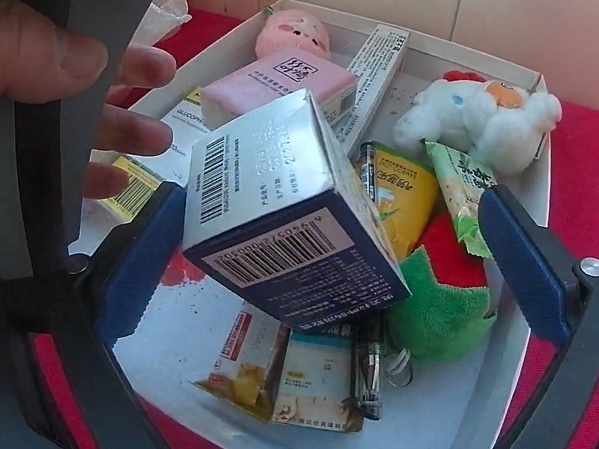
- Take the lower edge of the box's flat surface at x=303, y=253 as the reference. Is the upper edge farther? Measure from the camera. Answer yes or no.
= No.
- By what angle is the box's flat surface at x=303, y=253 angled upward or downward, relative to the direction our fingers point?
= Downward by 17 deg.
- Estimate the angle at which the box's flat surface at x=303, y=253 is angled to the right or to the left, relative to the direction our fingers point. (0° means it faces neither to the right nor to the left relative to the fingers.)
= To the right by 10 deg.
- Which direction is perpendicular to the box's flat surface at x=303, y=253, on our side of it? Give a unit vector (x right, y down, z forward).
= x=0.10, y=0.78, z=-0.61
